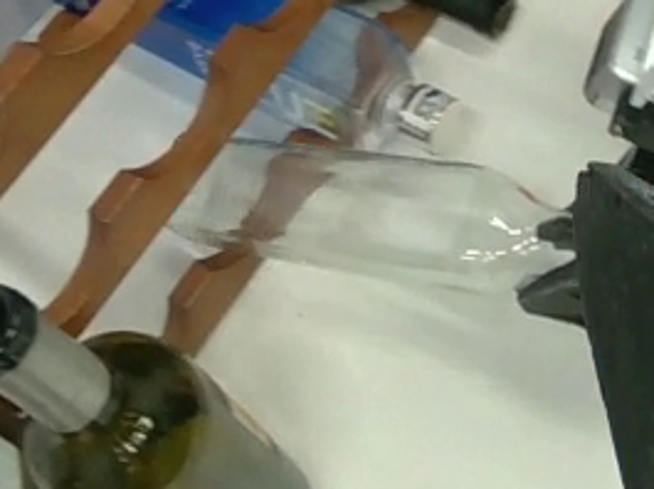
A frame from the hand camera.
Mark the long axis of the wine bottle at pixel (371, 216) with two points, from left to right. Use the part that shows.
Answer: (177, 183) and (572, 250)
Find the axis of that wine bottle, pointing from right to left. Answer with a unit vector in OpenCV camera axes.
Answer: [-0.80, -0.15, 0.59]
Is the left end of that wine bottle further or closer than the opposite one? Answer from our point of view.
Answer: further
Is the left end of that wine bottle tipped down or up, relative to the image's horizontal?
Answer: up
